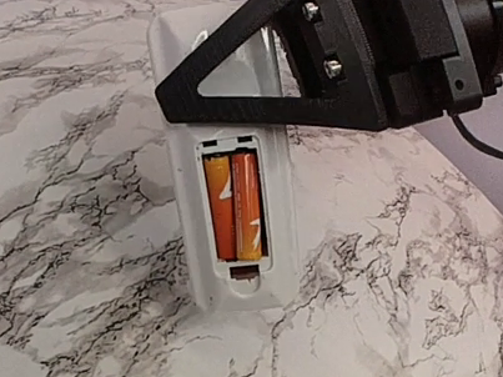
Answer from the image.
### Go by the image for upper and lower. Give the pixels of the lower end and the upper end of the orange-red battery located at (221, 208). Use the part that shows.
(227, 260) and (215, 156)

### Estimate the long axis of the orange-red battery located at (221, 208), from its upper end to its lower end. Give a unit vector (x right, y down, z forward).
x=0.09, y=0.98, z=0.18

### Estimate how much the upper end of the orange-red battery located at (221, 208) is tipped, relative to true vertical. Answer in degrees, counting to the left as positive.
34

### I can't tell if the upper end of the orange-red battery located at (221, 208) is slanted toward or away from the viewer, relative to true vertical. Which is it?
Away from the viewer.

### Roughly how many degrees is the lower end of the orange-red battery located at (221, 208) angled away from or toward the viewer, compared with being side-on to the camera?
13 deg away from the viewer.

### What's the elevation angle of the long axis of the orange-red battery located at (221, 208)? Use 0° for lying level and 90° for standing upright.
50 deg.

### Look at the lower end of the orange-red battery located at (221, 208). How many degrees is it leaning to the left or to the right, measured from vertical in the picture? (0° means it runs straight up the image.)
6 deg to the right.

